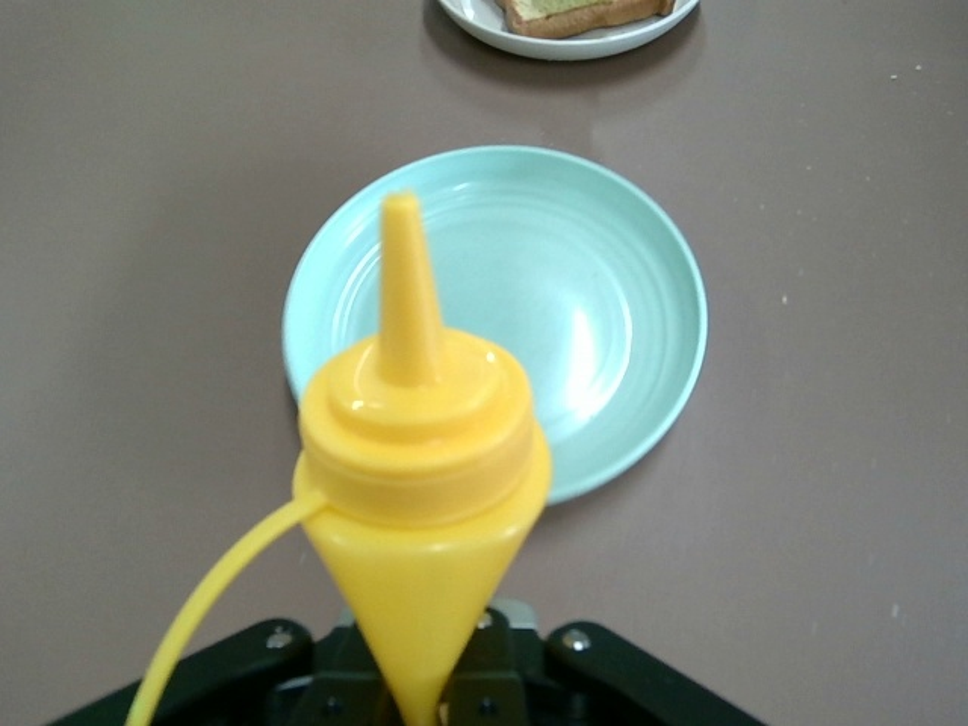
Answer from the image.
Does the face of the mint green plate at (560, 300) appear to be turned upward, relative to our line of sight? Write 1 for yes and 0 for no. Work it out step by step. Normal (right, down, forward): x=-0.11, y=-0.40, z=-0.91
Result: 1
